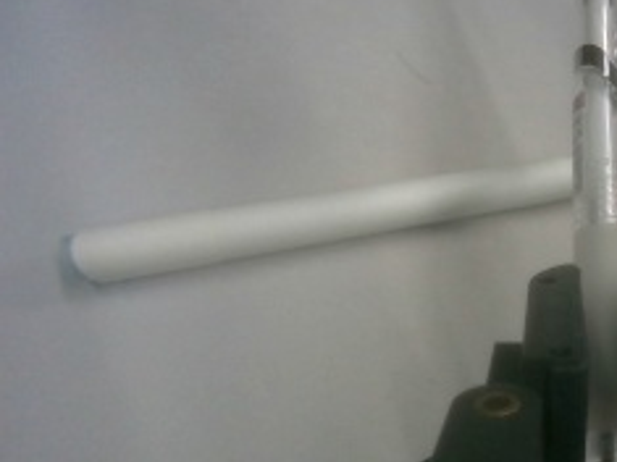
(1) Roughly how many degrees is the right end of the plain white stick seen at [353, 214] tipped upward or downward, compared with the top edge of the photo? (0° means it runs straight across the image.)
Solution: 9° up.
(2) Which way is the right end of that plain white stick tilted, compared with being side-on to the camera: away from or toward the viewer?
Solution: Away.
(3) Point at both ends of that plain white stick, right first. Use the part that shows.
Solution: [572, 178] and [71, 259]
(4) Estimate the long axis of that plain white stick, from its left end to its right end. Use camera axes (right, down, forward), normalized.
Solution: [0.98, -0.19, 0.08]
